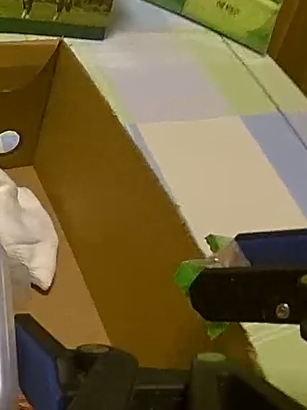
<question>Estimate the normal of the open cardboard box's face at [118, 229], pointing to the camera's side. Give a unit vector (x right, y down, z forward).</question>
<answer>(-0.82, 0.14, -0.56)</answer>
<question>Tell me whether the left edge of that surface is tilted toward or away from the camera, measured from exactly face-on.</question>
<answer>Away</answer>
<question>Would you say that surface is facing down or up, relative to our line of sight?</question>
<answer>Down</answer>
